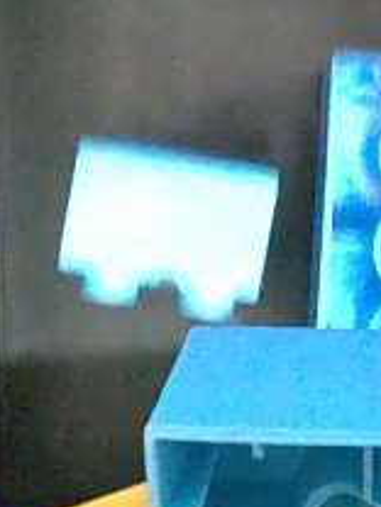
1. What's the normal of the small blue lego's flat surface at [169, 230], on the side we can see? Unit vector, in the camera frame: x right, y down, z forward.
(-0.01, 0.16, -0.99)
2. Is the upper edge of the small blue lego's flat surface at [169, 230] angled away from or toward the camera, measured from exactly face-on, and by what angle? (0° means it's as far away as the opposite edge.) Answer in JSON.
{"direction": "toward", "degrees": 8}
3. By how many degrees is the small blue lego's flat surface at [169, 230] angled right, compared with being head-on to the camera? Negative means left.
-2
